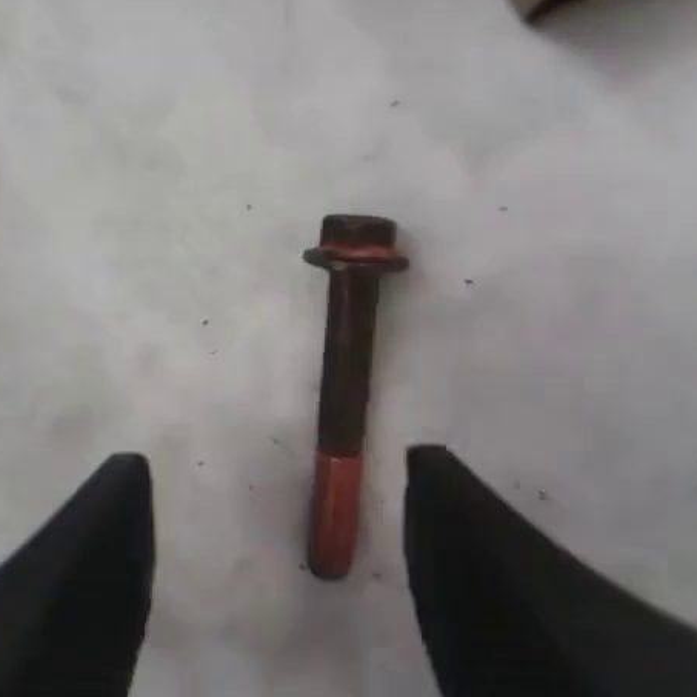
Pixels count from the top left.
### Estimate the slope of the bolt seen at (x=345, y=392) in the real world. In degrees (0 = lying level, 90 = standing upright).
5 degrees

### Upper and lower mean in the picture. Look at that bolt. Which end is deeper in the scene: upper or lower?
the lower end

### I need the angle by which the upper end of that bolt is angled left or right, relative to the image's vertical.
right by 5 degrees

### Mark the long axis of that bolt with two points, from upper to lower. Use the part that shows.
(x=360, y=215) and (x=330, y=581)

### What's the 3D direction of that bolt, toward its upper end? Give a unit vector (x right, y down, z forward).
[0.08, -0.97, -0.22]

